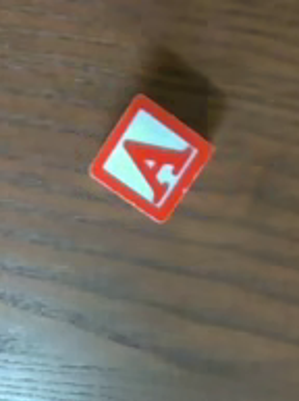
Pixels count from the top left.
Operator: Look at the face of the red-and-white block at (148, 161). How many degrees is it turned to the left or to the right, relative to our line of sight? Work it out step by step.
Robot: Normal (right, down, forward): [-0.01, 0.08, -1.00]
Result: Left by 1 degree
